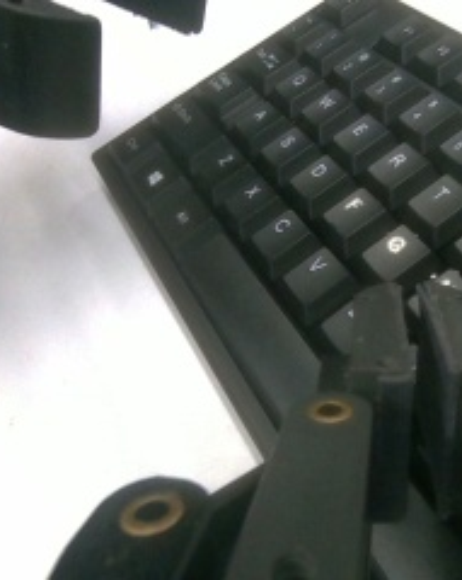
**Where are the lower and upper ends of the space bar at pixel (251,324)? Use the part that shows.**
(304,408) and (197,239)

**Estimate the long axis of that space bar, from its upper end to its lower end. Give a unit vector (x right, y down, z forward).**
(0.40, 0.64, -0.65)

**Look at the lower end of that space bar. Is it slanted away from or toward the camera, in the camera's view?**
toward the camera

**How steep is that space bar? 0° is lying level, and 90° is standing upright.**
0°

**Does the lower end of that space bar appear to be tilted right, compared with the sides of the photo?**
yes

